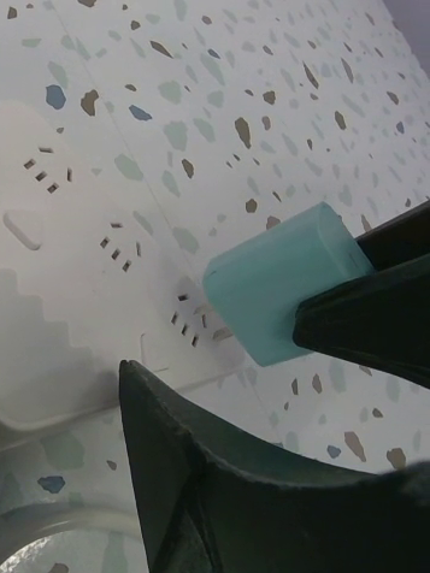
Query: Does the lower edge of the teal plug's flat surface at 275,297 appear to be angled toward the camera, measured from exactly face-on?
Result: no
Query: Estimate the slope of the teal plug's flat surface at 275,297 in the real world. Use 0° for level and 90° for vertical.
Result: 77°
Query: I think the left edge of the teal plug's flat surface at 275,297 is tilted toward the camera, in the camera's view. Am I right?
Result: no
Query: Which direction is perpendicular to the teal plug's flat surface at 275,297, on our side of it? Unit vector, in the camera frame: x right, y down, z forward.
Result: [-0.24, 0.45, -0.86]
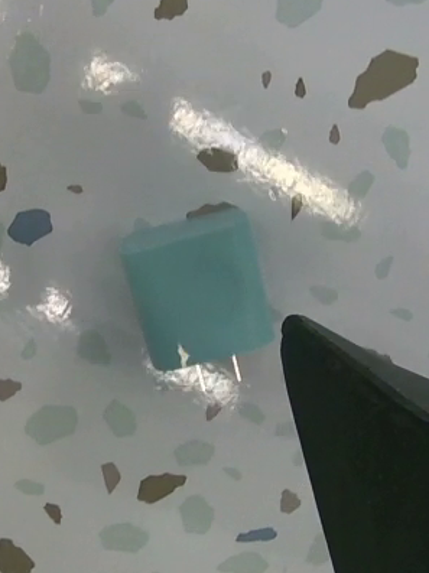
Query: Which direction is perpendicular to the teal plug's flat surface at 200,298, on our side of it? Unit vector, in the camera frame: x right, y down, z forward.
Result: [0.14, 0.29, -0.95]
